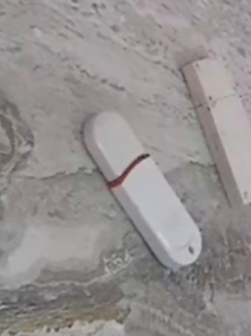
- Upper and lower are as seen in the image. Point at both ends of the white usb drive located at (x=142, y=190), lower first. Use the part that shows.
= (x=190, y=264) and (x=94, y=115)
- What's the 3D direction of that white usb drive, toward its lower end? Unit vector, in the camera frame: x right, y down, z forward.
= [0.55, 0.82, 0.14]
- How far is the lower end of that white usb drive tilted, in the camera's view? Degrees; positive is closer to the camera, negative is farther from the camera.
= -10
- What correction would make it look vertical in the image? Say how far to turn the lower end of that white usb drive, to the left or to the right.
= Turn it 33 deg to the left.
